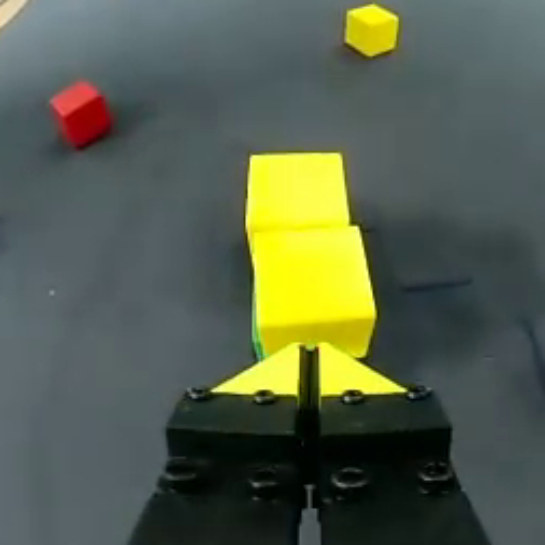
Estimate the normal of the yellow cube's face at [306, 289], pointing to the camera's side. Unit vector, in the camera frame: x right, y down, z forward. x=-0.13, y=-0.65, z=-0.75
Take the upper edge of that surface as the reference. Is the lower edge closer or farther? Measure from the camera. closer
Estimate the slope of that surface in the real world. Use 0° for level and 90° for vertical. 9 deg
